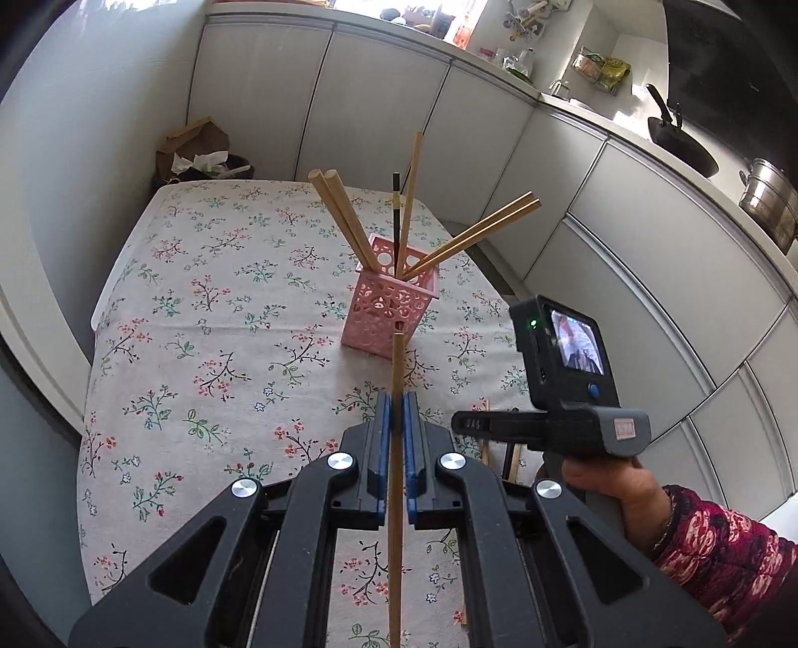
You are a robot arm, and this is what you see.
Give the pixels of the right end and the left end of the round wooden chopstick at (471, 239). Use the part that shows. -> (540, 203) and (402, 277)
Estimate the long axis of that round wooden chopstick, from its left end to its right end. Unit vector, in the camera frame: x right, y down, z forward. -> (0.78, -0.38, -0.49)
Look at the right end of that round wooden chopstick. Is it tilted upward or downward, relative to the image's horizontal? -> Up
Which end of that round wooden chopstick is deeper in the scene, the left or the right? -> Left
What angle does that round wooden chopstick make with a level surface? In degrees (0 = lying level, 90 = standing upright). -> 57°
